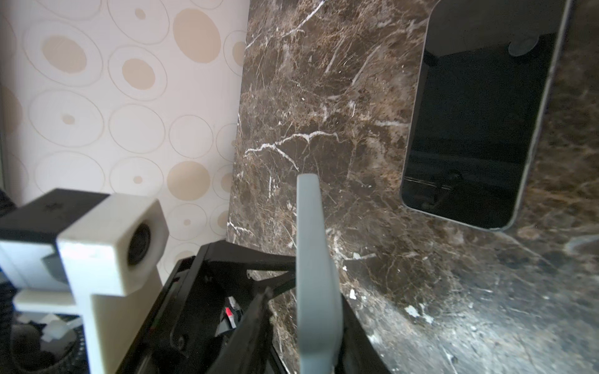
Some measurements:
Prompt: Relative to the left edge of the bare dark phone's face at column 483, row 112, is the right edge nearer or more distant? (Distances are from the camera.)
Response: nearer

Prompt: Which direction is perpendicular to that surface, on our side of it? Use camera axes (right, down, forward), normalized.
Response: [-0.82, -0.01, -0.57]

